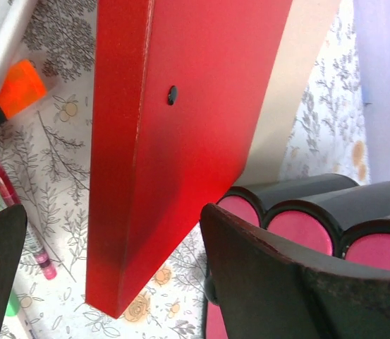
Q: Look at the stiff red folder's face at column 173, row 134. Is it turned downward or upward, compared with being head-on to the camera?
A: downward
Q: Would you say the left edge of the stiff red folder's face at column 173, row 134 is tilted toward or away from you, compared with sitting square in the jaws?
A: toward me
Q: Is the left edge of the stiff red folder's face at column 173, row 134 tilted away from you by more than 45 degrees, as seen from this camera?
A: no
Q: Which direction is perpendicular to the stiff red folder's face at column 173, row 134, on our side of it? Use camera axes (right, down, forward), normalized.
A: [0.92, 0.28, -0.26]
